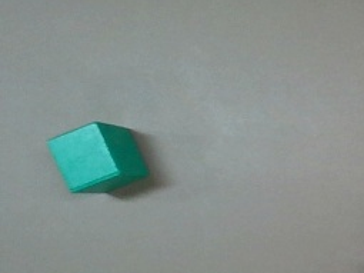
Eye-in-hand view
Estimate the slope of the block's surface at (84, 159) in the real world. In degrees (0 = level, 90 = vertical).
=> 3°
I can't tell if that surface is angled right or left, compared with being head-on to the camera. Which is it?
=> left
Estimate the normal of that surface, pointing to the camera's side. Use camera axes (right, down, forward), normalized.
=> [-0.42, -0.12, -0.90]
